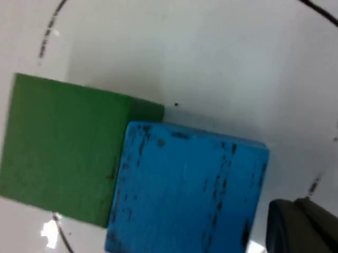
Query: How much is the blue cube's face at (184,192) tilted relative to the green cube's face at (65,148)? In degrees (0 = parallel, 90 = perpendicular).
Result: 2°.
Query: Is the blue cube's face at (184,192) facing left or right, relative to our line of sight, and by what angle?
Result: Left by 10°.
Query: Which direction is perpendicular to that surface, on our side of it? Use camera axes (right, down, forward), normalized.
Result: x=-0.22, y=-0.04, z=-0.98
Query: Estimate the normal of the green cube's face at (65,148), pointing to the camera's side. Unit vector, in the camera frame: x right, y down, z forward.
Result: x=-0.23, y=-0.02, z=-0.97
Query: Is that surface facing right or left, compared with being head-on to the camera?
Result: Left.
